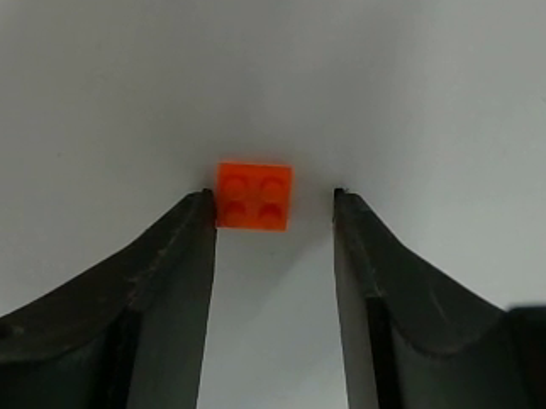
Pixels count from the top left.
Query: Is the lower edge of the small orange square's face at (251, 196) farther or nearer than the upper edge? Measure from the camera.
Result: farther
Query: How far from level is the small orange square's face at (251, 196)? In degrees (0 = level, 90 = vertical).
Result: 8°
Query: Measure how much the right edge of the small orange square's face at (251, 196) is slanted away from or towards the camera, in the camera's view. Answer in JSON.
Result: {"direction": "towards", "degrees": 4}
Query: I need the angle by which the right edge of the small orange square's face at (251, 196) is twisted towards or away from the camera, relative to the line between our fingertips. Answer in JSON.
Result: {"direction": "none", "degrees": 0}
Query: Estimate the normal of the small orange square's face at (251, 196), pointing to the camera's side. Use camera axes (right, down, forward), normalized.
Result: [-0.04, 0.51, -0.86]
